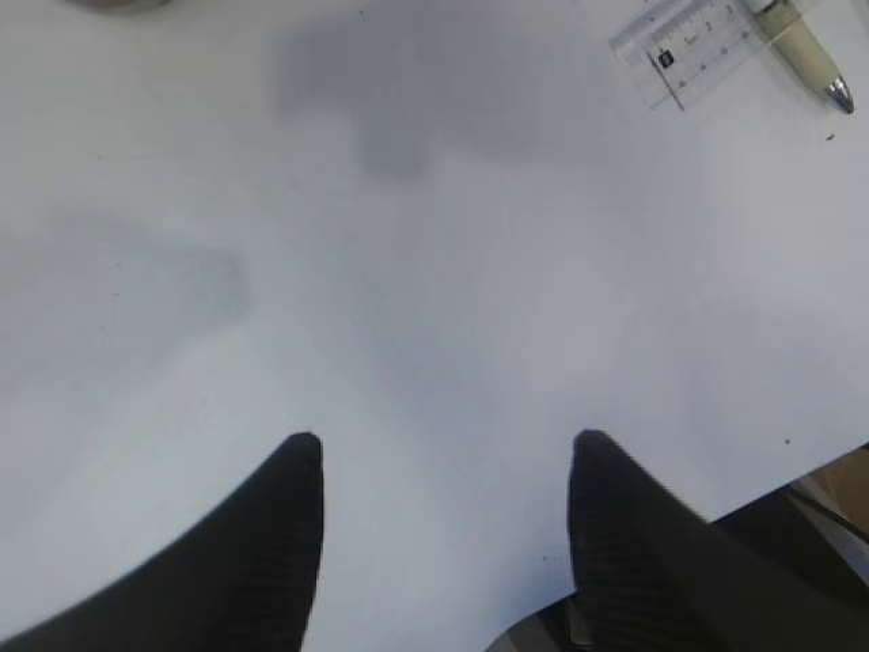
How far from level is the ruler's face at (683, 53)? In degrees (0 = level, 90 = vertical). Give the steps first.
Normal (right, down, forward): x=0.18, y=0.17, z=-0.97
Up: x=0.17, y=0.16, z=-0.97
Result: 1 degree

